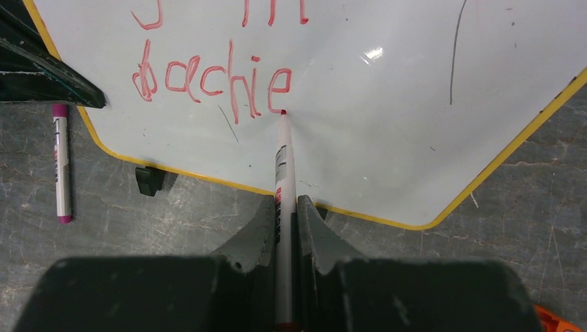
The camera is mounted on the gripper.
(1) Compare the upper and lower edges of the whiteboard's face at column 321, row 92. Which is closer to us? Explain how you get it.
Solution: Normal (right, down, forward): [-0.19, 0.73, -0.66]
Result: The upper edge
